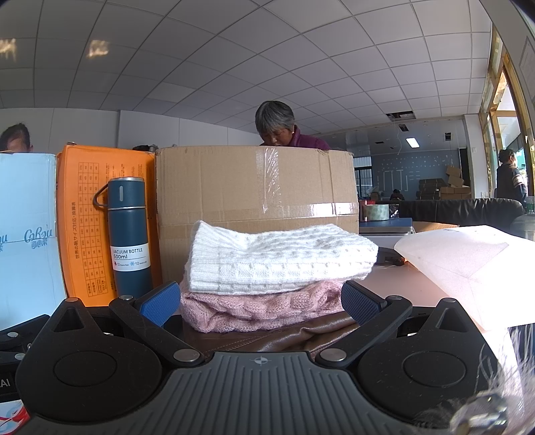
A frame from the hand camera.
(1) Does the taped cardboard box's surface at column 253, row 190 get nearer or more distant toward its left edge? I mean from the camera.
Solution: nearer
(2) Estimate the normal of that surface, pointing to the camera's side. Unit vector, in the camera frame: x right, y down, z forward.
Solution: x=0.31, y=-0.05, z=-0.95
